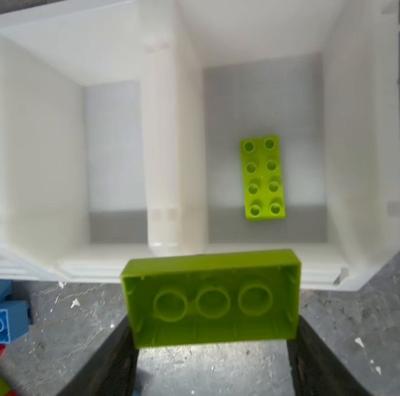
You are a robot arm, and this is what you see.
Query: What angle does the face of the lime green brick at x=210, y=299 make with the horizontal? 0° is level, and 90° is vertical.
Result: 14°.
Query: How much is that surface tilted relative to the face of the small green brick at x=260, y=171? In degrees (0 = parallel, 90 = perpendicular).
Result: 16°.
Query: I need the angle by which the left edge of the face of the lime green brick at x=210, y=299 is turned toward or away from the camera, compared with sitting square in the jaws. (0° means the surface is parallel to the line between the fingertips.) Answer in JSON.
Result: {"direction": "toward", "degrees": 2}
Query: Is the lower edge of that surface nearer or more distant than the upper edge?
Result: More distant.
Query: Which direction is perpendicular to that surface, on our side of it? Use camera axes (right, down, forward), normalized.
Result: (-0.02, 0.19, -0.98)
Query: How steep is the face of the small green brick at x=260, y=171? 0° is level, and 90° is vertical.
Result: 2°.
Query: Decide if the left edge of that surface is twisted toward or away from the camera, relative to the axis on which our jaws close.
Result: Away.
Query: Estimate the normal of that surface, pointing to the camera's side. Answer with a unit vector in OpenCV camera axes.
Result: (-0.23, 0.00, -0.97)
